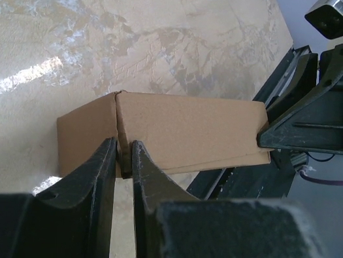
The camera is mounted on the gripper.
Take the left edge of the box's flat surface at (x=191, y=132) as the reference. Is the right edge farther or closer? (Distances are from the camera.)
Farther
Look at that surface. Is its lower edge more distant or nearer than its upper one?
Nearer
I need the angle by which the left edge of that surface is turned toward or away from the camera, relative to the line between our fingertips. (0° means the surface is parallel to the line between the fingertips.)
Toward by 36°
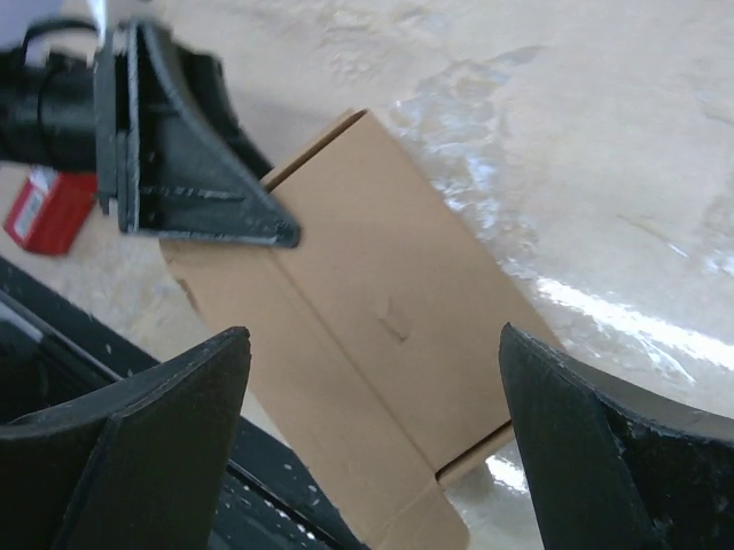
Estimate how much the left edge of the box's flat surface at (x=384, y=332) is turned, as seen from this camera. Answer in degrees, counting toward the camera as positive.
-7
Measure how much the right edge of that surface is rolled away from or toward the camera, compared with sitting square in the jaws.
Toward by 8°
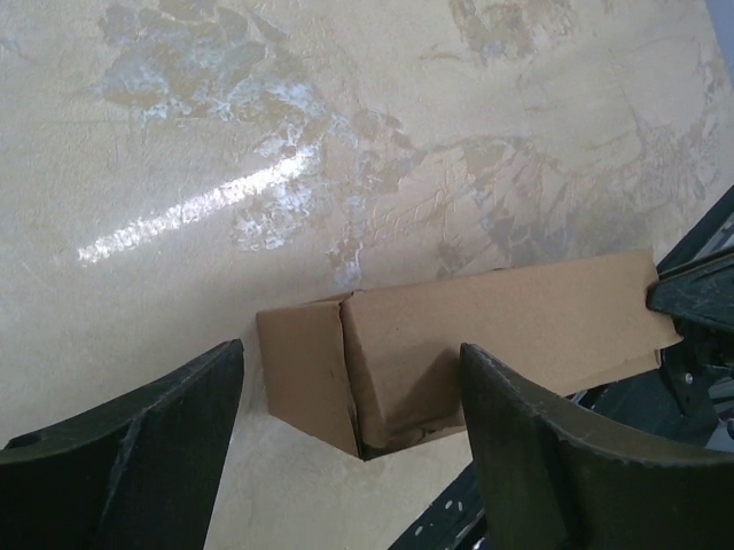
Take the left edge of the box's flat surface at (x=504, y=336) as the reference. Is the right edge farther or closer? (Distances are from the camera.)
Farther
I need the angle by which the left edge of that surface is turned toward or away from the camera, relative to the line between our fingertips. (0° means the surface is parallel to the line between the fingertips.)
Toward by 27°
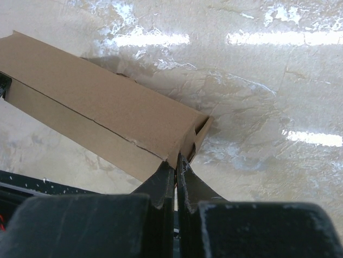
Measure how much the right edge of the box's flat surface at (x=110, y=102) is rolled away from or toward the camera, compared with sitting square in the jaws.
Away by 3°
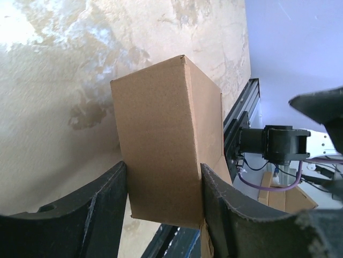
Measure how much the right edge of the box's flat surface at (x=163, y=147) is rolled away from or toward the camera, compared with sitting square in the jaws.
Toward by 21°
